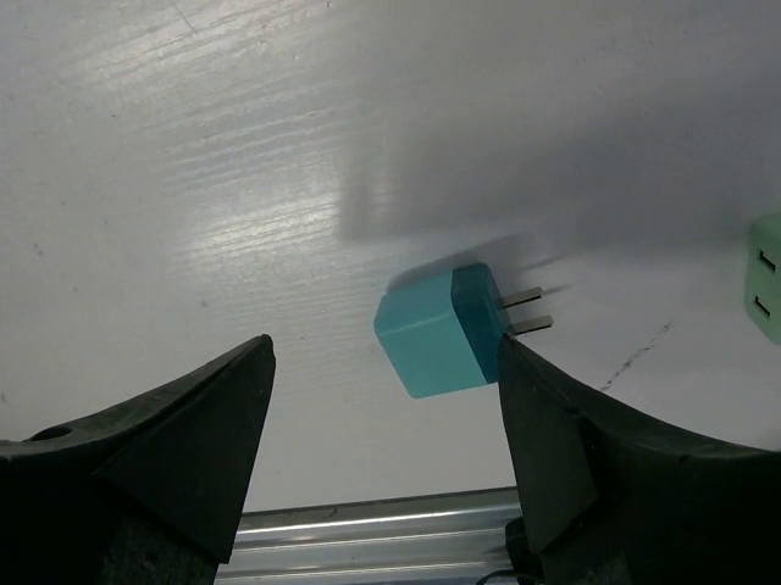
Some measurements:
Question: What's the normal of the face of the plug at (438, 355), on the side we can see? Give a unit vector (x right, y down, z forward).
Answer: (-0.20, 0.51, -0.84)

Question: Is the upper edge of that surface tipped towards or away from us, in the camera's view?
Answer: Towards us

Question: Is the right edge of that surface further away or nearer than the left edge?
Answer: Nearer

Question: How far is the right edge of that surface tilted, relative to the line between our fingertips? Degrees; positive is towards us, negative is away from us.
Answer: 10

